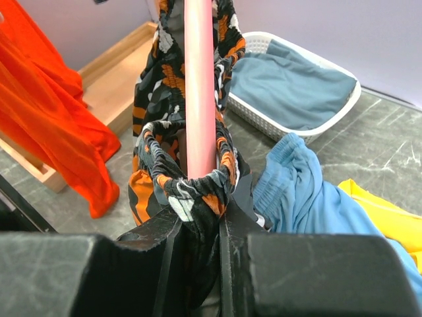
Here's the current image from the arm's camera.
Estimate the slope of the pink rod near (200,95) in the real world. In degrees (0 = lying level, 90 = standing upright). 27°.
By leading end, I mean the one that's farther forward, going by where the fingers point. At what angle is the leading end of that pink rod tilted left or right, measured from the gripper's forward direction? Left by 2°.
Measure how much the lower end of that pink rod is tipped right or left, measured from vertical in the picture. Right by 2°.
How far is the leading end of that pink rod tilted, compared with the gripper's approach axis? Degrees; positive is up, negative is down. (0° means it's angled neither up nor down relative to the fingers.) 34
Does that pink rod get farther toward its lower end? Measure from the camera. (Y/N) N
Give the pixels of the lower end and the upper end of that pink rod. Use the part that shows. (203,177) and (198,0)
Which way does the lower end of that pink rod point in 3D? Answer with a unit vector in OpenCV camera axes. [0.03, 1.00, -0.09]
